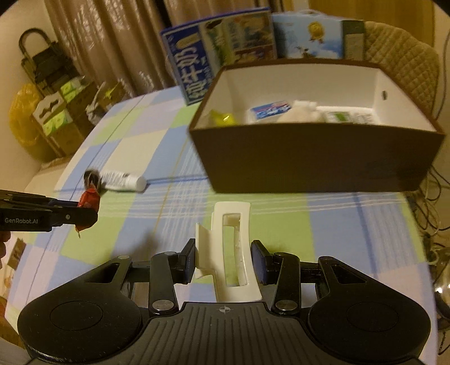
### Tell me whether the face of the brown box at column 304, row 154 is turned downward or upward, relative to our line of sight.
down

